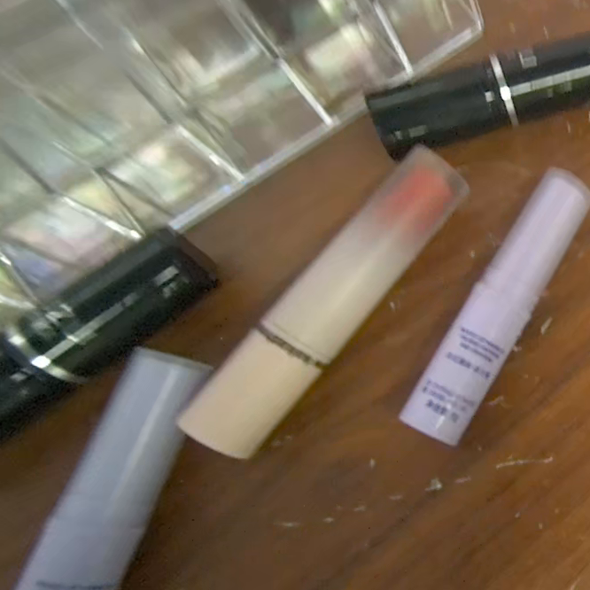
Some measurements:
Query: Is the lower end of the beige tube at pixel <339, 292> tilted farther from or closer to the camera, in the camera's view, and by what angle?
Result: 1° farther
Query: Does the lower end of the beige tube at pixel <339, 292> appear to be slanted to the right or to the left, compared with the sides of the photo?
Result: left
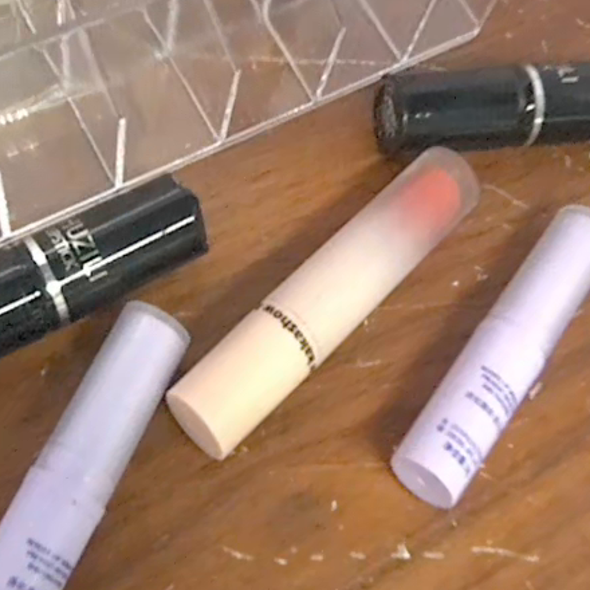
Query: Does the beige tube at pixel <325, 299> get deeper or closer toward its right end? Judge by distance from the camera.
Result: deeper
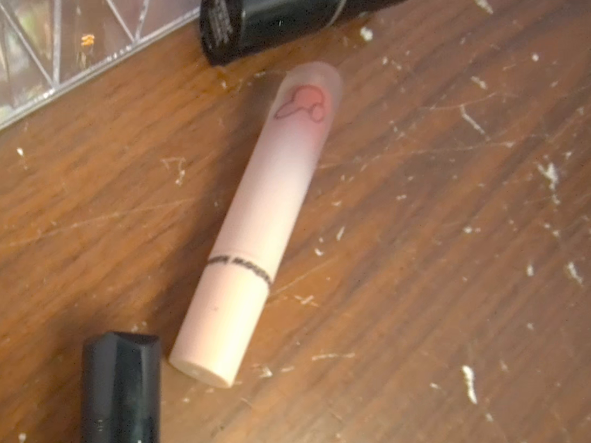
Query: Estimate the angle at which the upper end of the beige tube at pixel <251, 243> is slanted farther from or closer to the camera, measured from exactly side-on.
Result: 34° farther
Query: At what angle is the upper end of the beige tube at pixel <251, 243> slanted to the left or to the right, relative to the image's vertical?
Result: 22° right
